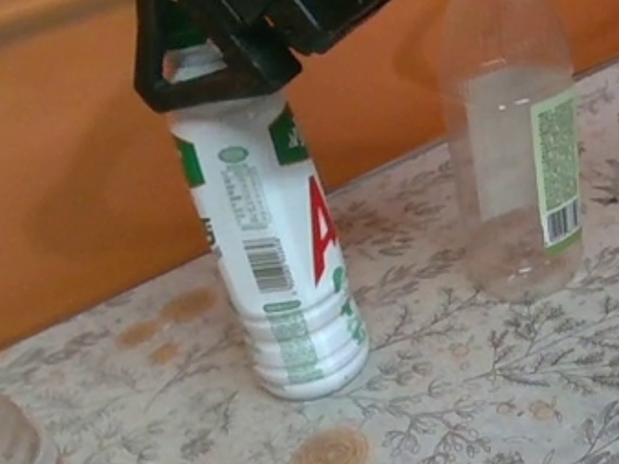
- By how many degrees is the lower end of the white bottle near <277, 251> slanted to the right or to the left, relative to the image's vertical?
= 17 deg right.
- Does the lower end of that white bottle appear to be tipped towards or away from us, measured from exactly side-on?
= Away.
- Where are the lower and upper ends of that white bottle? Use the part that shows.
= <320, 396> and <230, 96>
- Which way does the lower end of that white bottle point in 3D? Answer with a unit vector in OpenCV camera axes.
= (0.23, 0.88, 0.41)
